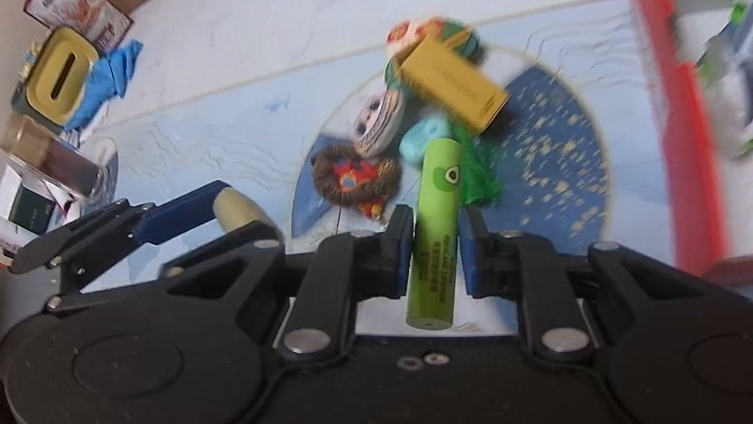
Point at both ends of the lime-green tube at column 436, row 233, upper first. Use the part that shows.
column 445, row 136 and column 428, row 330
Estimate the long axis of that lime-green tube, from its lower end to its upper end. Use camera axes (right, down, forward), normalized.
[0.15, -0.92, 0.36]
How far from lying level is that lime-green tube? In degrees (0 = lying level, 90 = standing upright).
5 degrees.
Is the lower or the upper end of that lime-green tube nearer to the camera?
Lower.
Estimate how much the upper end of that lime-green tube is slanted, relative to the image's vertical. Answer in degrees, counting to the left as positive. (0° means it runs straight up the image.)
-5
